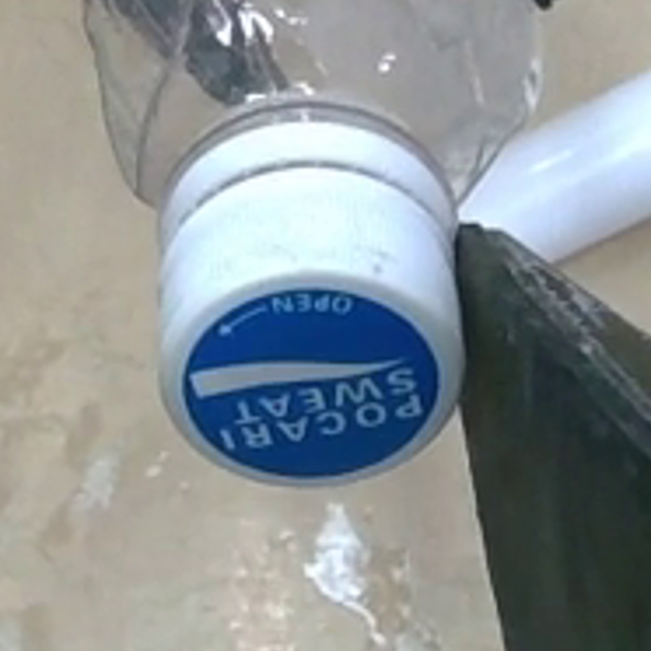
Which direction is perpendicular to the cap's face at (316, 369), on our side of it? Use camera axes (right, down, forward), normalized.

(-0.02, 0.56, -0.83)

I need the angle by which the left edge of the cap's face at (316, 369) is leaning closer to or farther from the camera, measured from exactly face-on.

farther by 2 degrees

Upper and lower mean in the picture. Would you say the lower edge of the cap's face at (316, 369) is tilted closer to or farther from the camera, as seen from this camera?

farther

